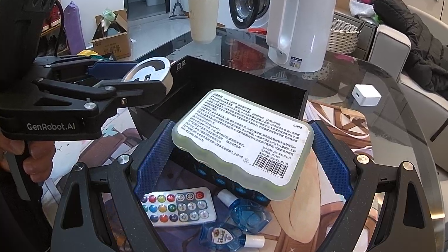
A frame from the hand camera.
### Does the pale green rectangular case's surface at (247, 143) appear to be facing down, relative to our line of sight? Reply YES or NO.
NO

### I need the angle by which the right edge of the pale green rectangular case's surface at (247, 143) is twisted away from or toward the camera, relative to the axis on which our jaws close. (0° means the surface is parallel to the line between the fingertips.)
0 degrees

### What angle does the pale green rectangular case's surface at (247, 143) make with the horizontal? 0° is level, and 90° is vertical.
9 degrees

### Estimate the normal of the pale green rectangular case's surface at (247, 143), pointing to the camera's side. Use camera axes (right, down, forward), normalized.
x=-0.07, y=-0.58, z=-0.81

